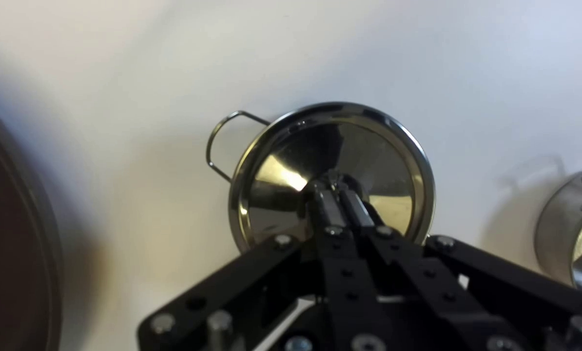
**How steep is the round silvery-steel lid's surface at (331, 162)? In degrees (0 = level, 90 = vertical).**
5 degrees

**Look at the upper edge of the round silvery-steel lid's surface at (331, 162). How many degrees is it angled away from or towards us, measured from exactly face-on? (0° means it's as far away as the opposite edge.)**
Towards us by 7 degrees

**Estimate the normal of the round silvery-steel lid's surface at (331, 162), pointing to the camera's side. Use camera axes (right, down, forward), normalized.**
x=0.04, y=0.16, z=-0.99

